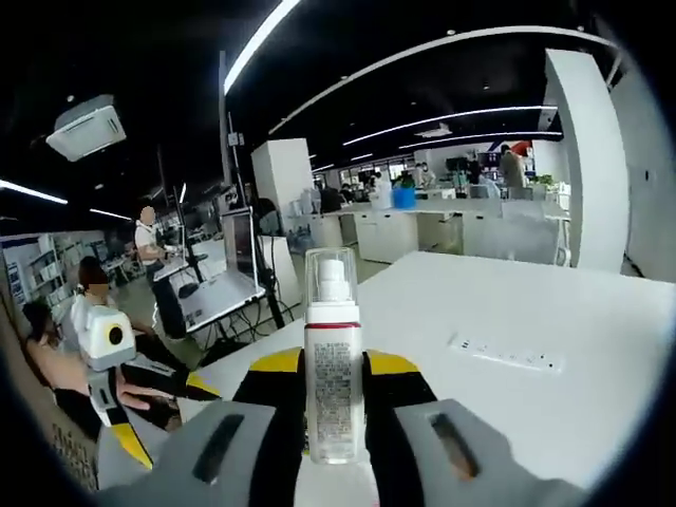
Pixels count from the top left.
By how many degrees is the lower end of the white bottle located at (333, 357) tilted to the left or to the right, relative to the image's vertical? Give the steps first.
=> Ends: lower (337, 463); upper (330, 249)
Result: right by 2°
